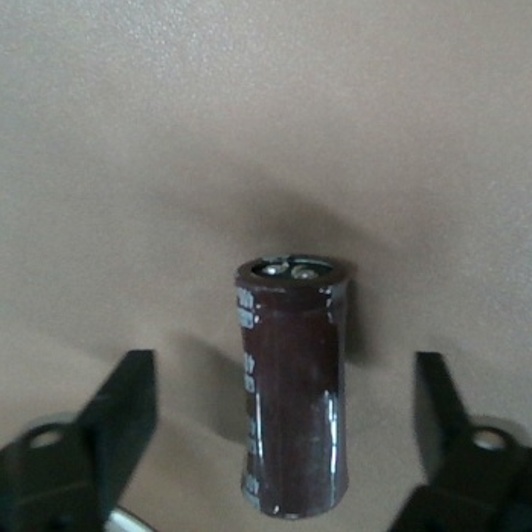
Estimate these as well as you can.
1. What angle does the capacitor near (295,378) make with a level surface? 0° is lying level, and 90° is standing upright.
2 deg
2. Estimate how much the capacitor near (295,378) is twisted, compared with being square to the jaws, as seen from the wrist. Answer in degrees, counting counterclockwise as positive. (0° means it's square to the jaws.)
1
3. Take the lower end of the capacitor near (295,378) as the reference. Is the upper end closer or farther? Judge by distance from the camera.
Closer
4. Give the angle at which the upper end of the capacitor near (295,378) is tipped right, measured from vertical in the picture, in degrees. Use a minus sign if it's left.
-3
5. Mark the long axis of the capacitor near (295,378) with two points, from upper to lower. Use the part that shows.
(289,255) and (302,518)
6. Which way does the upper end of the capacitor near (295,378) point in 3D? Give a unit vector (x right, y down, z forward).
[-0.06, -0.95, -0.30]
